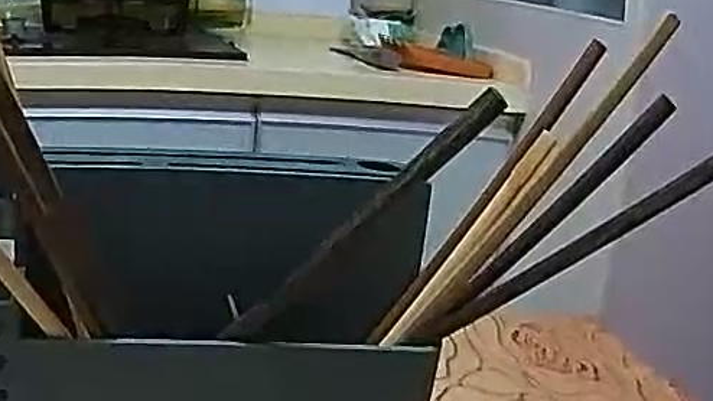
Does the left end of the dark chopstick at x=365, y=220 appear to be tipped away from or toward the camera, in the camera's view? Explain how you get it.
Ends: left x=227, y=346; right x=499, y=92
Axis, right to left (right, down, forward): (-0.70, 0.65, 0.30)
Result: Away
